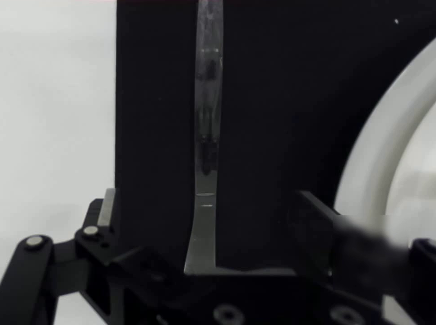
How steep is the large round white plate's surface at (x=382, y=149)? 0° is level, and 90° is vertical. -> 10°
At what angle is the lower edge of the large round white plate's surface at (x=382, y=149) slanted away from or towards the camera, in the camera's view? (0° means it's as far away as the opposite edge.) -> away from the camera by 6°
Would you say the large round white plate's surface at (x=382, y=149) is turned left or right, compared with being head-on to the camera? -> right
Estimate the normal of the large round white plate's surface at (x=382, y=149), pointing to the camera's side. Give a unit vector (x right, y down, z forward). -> (0.23, 0.12, -0.97)
